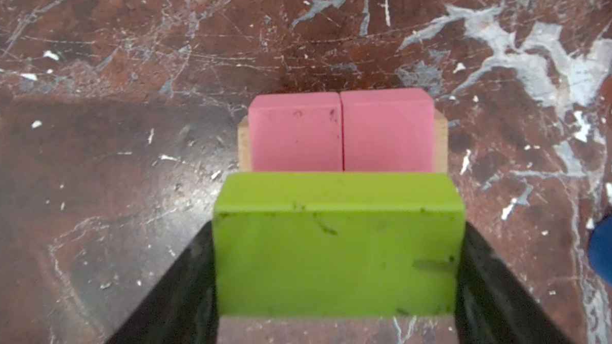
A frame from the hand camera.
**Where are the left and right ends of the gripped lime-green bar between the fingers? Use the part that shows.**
<208, 251> and <471, 246>

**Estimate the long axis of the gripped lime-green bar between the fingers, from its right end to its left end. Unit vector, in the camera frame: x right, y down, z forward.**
[-1.00, 0.00, 0.05]

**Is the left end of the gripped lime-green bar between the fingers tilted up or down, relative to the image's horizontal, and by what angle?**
Down by 1 degree.

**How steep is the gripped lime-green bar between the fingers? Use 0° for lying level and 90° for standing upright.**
1 degree.

